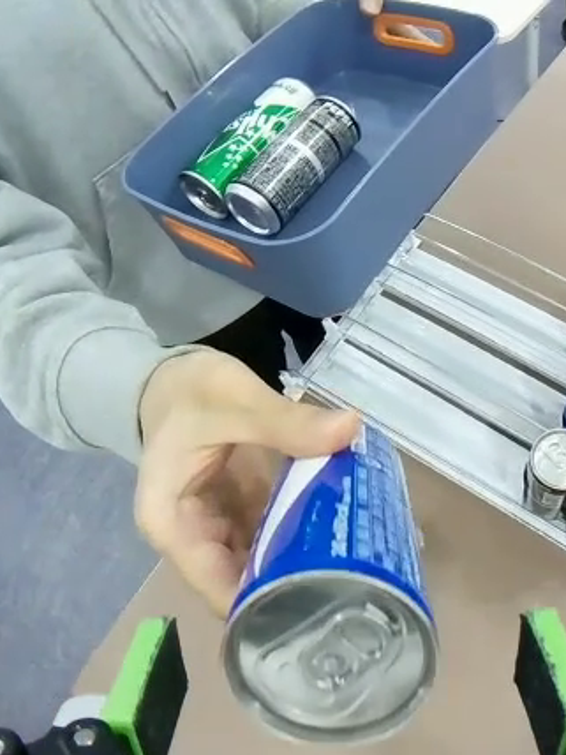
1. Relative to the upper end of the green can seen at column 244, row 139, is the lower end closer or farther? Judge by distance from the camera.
Closer.
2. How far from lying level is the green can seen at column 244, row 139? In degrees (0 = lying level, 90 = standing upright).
1 degree.
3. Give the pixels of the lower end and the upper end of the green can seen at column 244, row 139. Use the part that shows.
column 187, row 199 and column 303, row 82
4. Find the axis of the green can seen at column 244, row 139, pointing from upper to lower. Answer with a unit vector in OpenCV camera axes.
(-0.61, 0.78, -0.15)
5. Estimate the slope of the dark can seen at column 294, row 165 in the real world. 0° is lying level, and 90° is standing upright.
0 degrees.
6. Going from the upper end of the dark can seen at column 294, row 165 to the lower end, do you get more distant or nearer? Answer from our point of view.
Nearer.
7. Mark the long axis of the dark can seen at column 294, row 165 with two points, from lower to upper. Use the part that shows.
column 242, row 225 and column 348, row 107
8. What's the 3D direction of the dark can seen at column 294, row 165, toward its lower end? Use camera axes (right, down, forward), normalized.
(-0.58, 0.79, -0.20)
